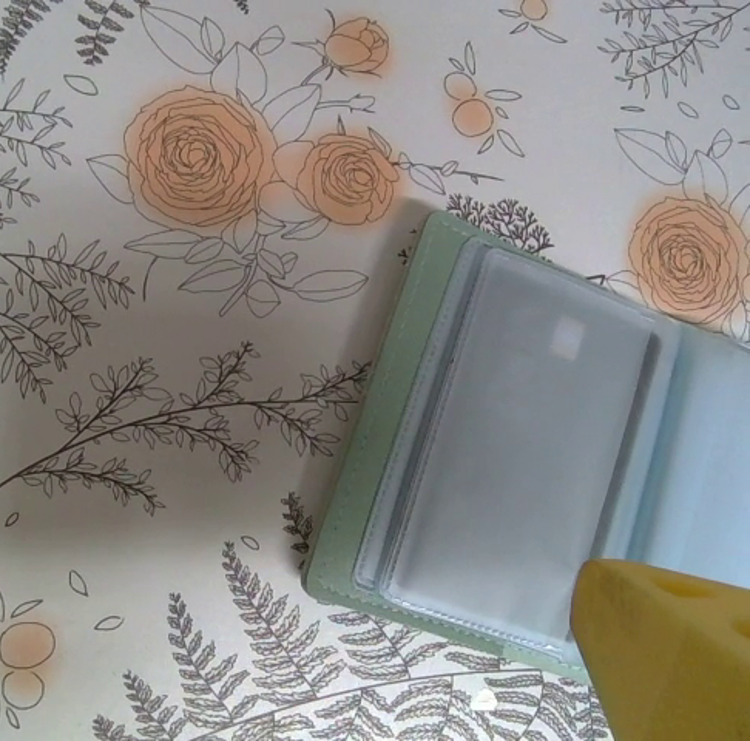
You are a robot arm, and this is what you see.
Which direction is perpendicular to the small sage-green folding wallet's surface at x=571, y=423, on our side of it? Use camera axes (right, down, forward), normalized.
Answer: x=0.39, y=-0.07, z=-0.92
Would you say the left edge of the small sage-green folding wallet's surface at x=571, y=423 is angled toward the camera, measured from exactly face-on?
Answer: Yes.
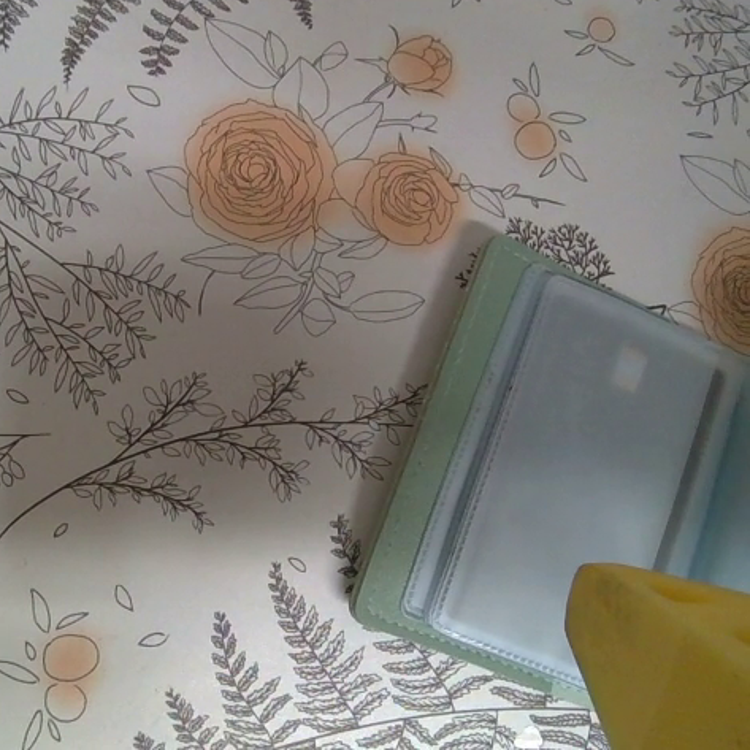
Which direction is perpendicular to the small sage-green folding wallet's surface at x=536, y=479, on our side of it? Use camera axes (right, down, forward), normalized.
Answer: x=0.23, y=-0.01, z=-0.97
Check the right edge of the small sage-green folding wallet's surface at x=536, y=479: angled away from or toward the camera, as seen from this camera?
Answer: Away.
